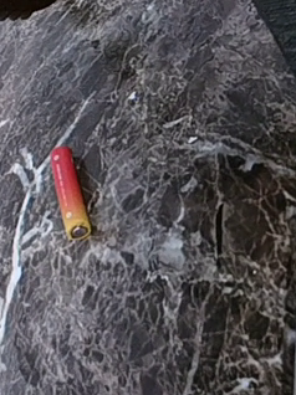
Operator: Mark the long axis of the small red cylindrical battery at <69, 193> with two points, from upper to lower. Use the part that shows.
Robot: <58, 147> and <81, 239>
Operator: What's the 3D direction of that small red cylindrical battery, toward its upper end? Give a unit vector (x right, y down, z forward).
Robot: [-0.32, -0.75, 0.58]
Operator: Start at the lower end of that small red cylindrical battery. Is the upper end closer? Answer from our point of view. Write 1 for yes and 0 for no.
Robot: 0
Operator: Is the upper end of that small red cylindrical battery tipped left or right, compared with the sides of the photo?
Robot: left
